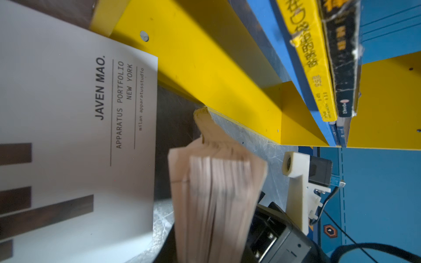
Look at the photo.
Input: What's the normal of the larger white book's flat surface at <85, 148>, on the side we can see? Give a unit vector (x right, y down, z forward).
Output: (0.73, 0.08, -0.68)
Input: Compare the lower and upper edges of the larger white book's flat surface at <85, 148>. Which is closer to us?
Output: The upper edge
